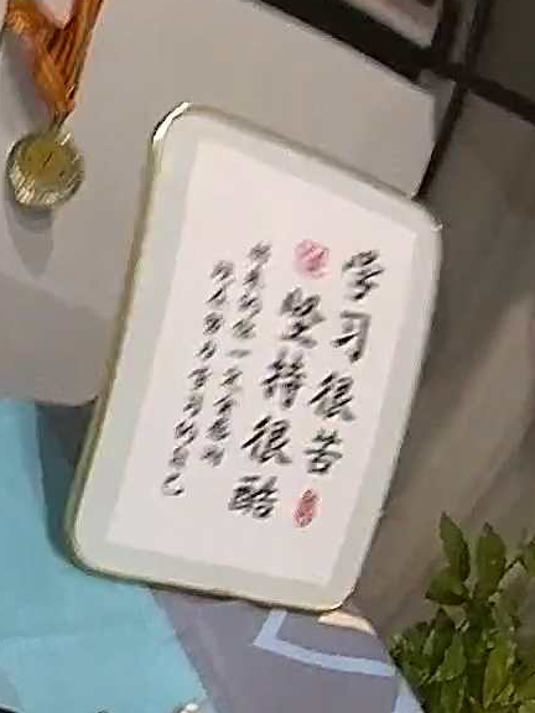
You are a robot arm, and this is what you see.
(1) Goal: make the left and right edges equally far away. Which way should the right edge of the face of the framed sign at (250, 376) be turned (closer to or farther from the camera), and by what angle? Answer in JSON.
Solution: {"turn": "closer", "degrees": 28}
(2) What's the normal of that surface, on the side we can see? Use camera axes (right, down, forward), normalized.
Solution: (0.49, 0.09, -0.87)
